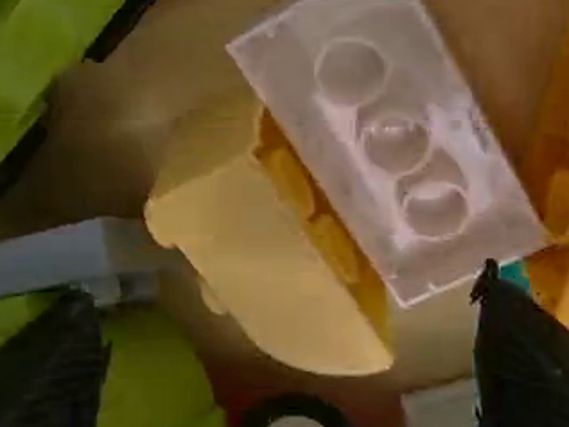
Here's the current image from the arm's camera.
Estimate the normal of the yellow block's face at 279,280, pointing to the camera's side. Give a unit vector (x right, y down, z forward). (-0.01, 0.54, -0.84)
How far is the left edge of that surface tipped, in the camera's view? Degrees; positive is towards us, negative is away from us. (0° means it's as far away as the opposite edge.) -1
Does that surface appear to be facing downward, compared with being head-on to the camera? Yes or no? yes
